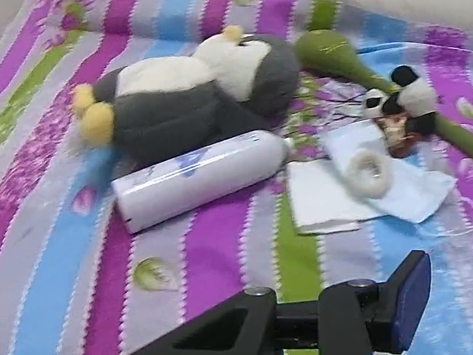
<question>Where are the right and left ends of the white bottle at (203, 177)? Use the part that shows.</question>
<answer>(289, 143) and (119, 212)</answer>
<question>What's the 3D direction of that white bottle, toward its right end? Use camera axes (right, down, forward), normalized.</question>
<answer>x=0.88, y=-0.34, z=0.33</answer>
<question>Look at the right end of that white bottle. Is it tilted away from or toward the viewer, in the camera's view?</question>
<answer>Away.</answer>
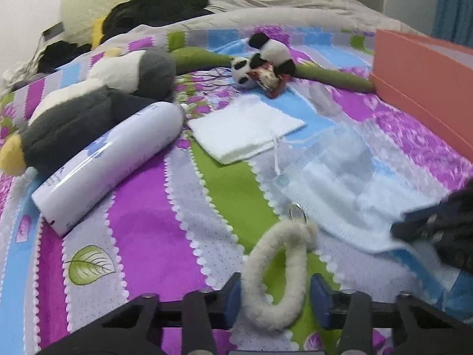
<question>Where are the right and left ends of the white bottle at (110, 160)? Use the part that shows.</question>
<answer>(181, 107) and (46, 221)</answer>
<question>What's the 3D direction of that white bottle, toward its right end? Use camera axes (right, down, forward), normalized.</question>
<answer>x=0.56, y=-0.59, z=0.58</answer>
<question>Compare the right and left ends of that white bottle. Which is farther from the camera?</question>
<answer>Right.</answer>
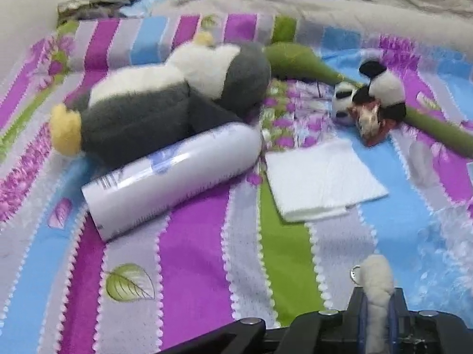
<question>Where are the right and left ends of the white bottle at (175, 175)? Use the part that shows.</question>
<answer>(261, 134) and (93, 221)</answer>
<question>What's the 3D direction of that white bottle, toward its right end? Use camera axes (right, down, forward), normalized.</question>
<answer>x=0.82, y=-0.41, z=0.41</answer>
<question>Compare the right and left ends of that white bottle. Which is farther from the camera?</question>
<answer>Right.</answer>
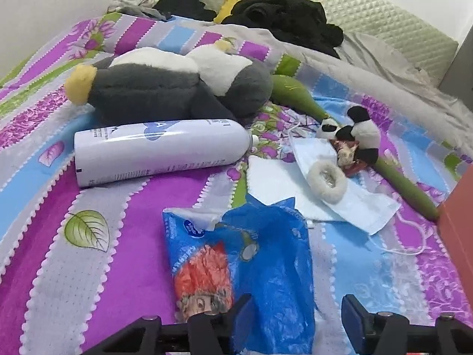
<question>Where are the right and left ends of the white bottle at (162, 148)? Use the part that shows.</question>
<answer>(252, 140) and (74, 163)</answer>
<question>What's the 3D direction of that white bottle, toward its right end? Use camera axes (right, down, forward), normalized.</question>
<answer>x=0.86, y=-0.11, z=0.50</answer>
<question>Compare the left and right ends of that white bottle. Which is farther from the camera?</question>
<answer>Right.</answer>
